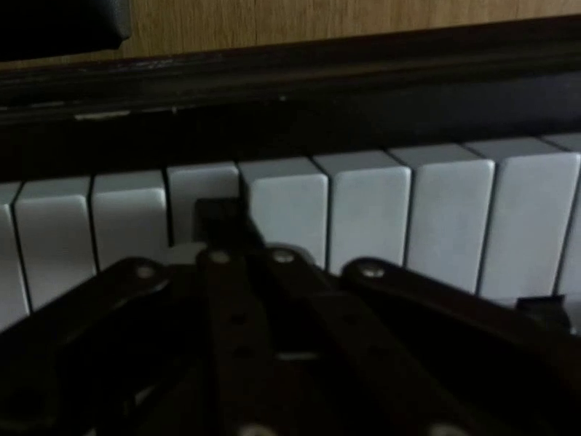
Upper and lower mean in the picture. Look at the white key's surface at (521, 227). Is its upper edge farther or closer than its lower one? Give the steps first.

Normal (right, down, forward): [0.27, 0.40, -0.88]
Result: closer

